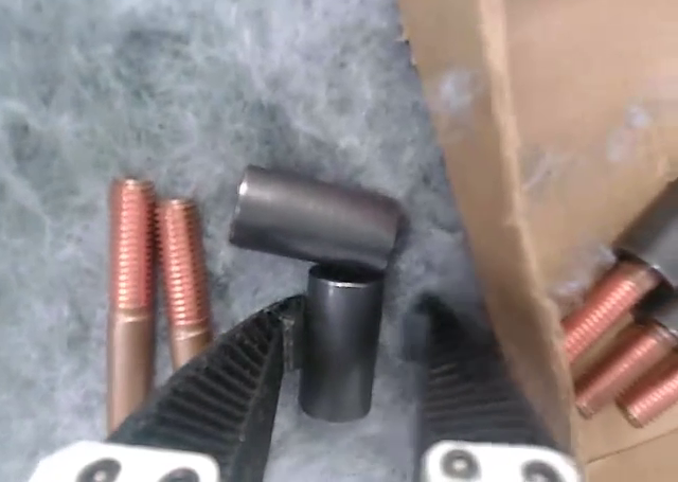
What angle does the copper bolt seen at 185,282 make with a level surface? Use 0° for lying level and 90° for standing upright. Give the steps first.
Ends: upper 178,200; lower 192,366
Axis, lower to upper (right, down, forward): (-0.06, -0.99, -0.13)
Up: (0.13, 0.20, -0.97)
Result: 4°
